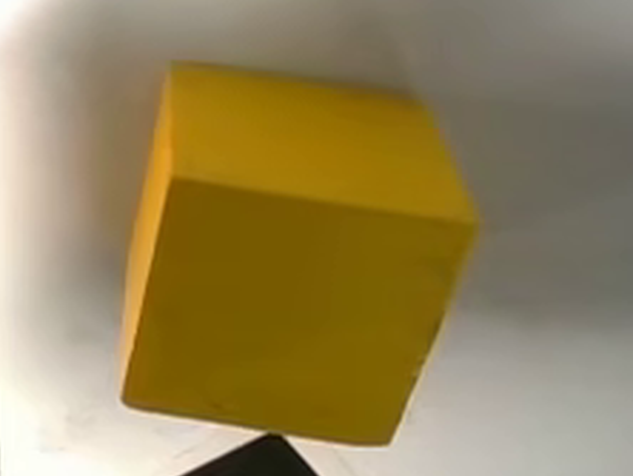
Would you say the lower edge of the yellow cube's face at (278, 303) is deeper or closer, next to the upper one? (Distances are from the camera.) deeper
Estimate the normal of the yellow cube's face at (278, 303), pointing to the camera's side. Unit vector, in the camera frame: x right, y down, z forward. (0.11, 0.52, -0.85)
